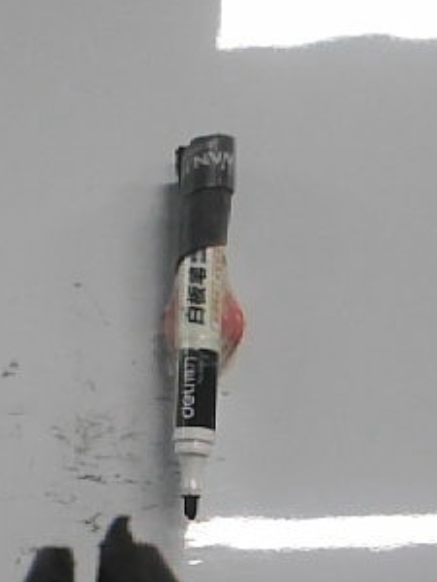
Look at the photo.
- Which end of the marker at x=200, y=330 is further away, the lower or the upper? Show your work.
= Ends: lower x=191, y=519; upper x=209, y=134
Axis, upper to lower (right, down, forward): x=-0.03, y=0.95, z=-0.30
Result: the upper end
